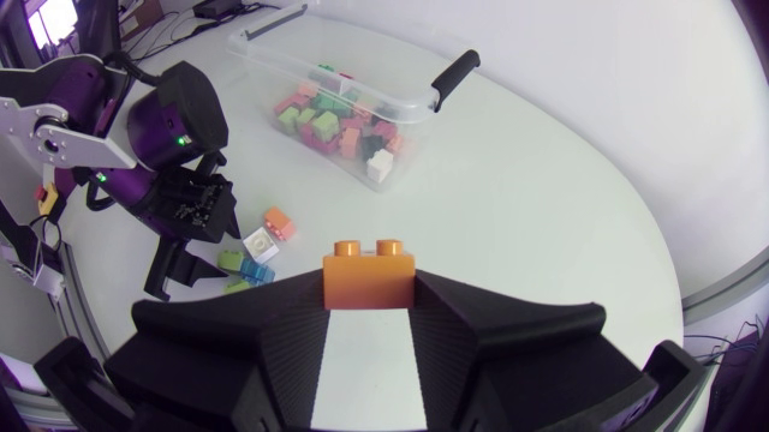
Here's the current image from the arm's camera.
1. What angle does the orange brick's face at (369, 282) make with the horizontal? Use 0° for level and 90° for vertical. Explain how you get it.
Normal (right, down, forward): x=0.05, y=-0.02, z=-1.00
Up: x=0.08, y=-0.45, z=-0.89
Result: 26°
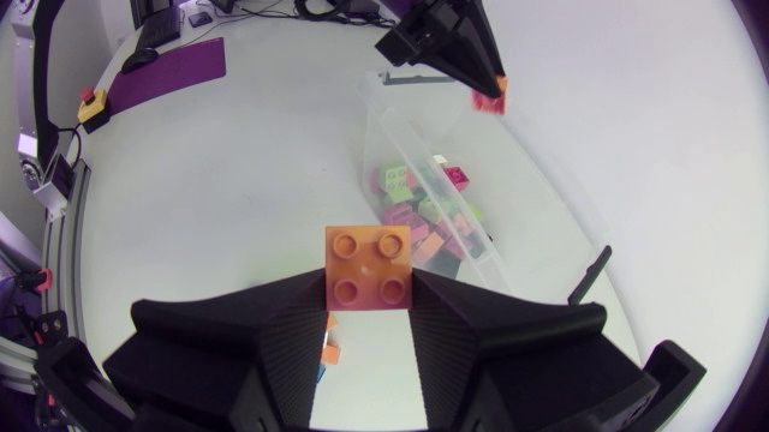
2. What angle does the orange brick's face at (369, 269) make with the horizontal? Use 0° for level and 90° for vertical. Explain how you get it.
Normal (right, down, forward): x=0.05, y=-0.13, z=-0.99
Up: x=0.23, y=-0.50, z=-0.84
Result: 25°
